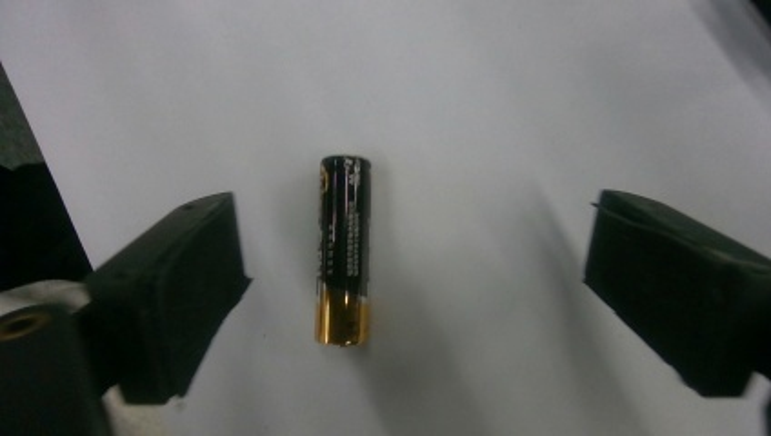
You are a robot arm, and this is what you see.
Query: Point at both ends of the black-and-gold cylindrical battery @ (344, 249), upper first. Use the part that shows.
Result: (343, 155) and (345, 346)
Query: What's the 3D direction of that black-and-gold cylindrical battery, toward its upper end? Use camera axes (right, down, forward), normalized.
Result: (-0.01, -1.00, 0.05)
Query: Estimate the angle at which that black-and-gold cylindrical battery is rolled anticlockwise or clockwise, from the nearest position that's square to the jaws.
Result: Anticlockwise by 1 degree
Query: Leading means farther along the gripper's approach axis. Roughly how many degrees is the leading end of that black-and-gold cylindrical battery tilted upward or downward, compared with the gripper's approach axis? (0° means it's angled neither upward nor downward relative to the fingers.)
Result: Up by 69 degrees
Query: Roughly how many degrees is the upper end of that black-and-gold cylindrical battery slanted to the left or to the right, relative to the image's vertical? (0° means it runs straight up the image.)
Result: 0 degrees
